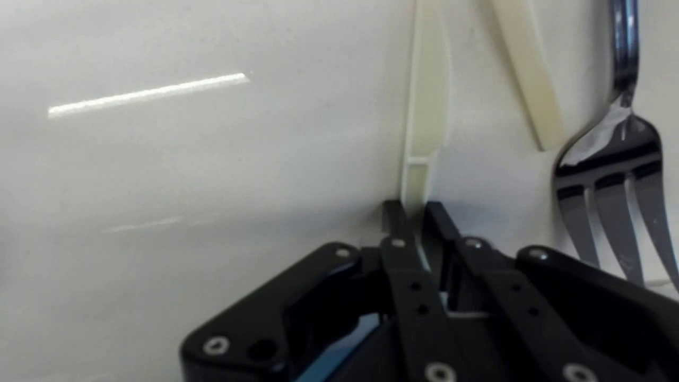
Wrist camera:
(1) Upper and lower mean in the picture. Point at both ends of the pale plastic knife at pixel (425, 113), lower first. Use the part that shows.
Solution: (413, 213) and (438, 0)
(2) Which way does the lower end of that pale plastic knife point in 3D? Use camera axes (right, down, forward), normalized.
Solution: (-0.03, 0.91, 0.40)
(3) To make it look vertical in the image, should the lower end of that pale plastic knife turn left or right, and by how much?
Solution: turn it 7° right
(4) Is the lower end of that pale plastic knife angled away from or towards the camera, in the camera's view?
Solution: away from the camera
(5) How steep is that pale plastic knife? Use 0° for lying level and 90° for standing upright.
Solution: 2°
